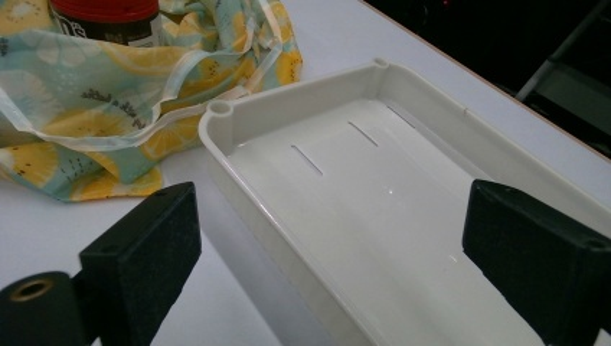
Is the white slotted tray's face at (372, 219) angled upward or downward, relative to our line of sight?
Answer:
upward
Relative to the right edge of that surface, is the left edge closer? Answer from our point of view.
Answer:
yep
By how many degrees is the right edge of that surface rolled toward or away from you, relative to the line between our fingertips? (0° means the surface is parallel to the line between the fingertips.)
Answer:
away from me by 12°
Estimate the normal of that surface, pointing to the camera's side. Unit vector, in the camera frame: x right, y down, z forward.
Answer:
x=0.22, y=-0.64, z=-0.74
